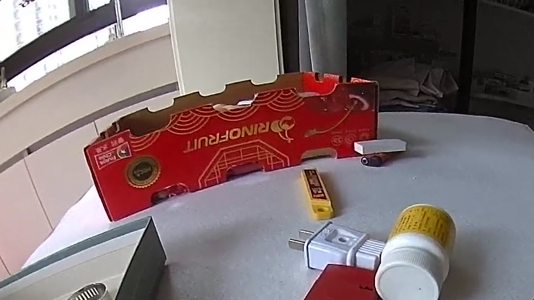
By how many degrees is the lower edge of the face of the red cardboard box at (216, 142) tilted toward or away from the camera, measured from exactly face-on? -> 12 degrees away from the camera
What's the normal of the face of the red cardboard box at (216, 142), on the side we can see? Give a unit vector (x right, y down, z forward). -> x=0.22, y=0.24, z=-0.95
